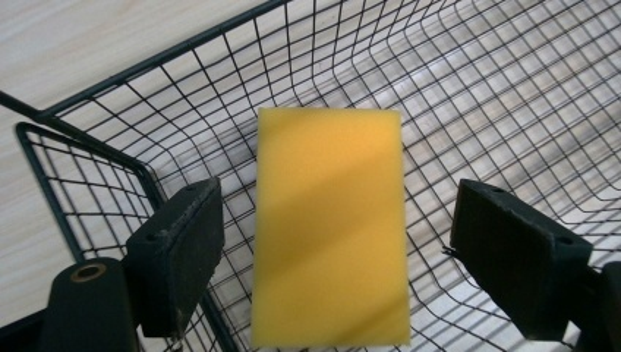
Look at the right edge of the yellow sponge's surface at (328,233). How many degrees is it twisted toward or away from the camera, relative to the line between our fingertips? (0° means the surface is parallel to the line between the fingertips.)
2 degrees away from the camera
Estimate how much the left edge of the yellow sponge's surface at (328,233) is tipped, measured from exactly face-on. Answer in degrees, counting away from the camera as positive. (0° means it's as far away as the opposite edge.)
-5
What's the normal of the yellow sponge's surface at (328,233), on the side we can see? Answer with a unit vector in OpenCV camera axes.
[0.03, -0.18, -0.98]
